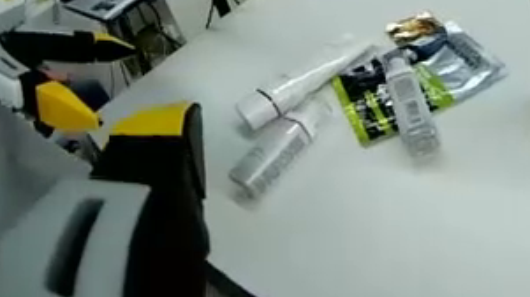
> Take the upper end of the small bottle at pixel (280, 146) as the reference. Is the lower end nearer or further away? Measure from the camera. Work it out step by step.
Ends: lower (239, 189); upper (320, 101)
Axis, upper to lower (right, down, forward): x=-0.64, y=0.70, z=-0.31
Result: Nearer.
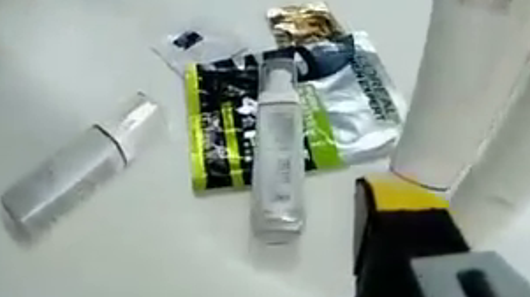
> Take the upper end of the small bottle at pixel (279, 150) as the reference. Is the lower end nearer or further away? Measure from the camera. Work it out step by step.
Ends: lower (276, 241); upper (277, 57)
Axis, upper to lower (right, down, forward): x=-0.01, y=0.82, z=-0.57
Result: Nearer.
